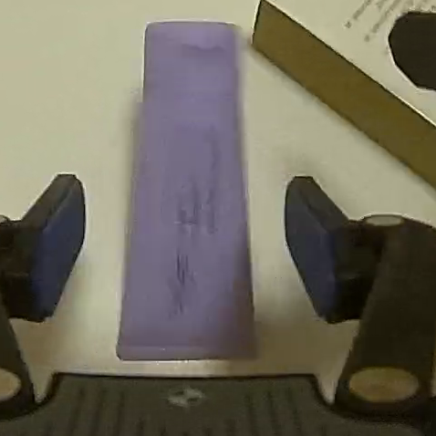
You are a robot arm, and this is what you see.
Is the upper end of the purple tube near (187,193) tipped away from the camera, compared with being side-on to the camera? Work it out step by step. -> Ends: upper (189,21); lower (184,363)
Axis, lower to upper (right, down, forward): x=0.00, y=-0.98, z=0.19
Result: yep
